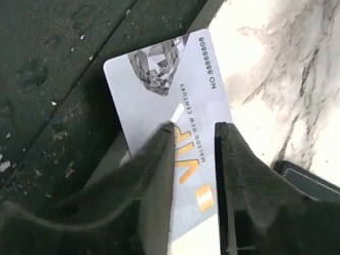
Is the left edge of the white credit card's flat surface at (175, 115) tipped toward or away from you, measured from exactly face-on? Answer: Toward
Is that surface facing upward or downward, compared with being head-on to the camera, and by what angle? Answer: Down by 7°
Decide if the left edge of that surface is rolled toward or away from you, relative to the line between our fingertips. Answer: Toward
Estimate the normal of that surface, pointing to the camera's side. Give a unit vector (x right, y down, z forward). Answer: (0.48, 0.13, -0.87)
